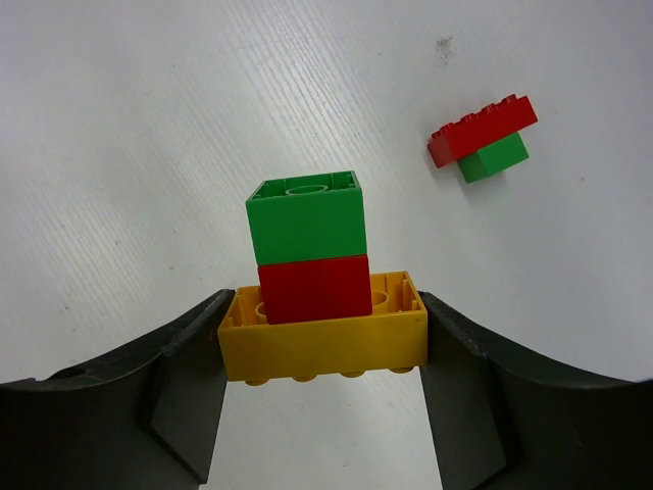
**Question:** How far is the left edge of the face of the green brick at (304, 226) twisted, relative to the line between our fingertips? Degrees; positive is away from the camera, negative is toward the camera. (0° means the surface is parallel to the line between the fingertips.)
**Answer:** -1

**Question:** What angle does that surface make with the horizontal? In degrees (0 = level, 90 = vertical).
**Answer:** 23°.

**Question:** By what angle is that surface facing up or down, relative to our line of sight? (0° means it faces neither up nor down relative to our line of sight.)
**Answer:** Down by 20°.

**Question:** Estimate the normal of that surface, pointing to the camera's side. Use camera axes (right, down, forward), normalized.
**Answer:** (0.00, 0.39, -0.92)

